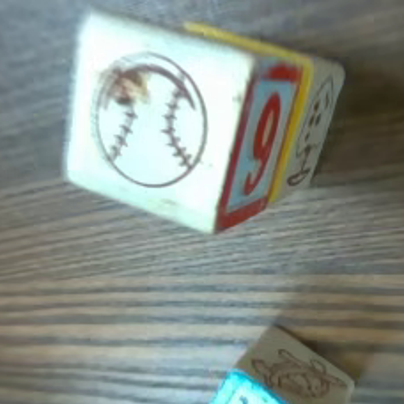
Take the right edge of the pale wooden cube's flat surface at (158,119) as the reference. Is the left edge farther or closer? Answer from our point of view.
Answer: farther
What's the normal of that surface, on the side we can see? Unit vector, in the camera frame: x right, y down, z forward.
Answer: (-0.44, 0.14, -0.89)
